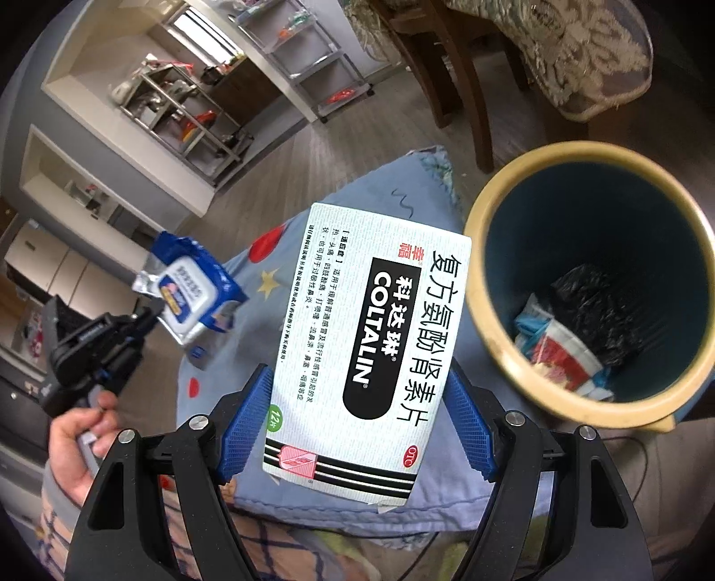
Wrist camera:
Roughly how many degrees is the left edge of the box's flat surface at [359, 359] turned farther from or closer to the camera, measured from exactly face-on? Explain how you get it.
Normal (right, down, forward): (-0.09, -0.08, -0.99)
Result: farther from the camera by 5°
